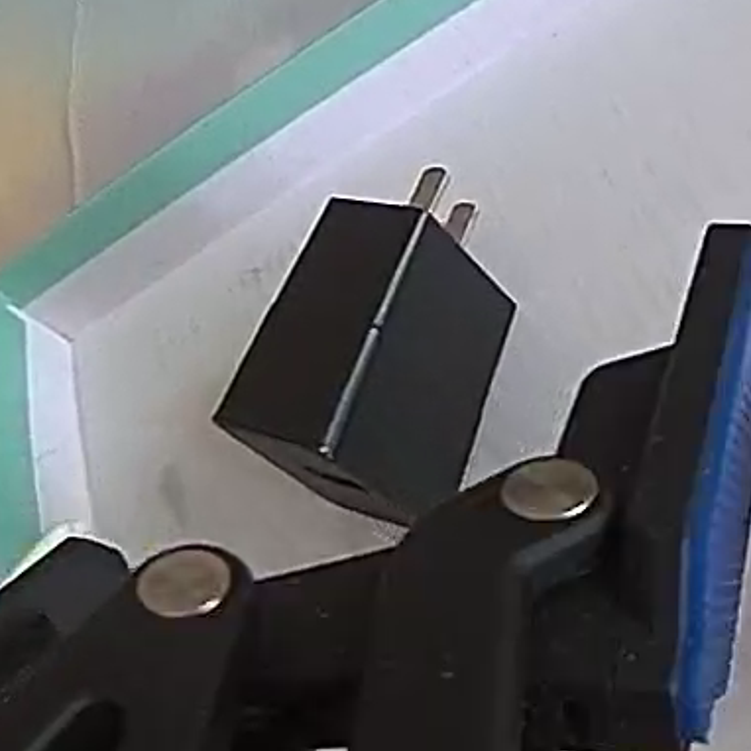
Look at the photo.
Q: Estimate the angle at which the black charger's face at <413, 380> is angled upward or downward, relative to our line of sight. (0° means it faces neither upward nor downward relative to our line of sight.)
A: Downward by 8 degrees
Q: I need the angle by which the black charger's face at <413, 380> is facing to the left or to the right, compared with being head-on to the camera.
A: To the right by 49 degrees
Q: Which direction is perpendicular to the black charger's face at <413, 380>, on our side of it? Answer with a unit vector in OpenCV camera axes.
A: (0.73, 0.09, -0.68)
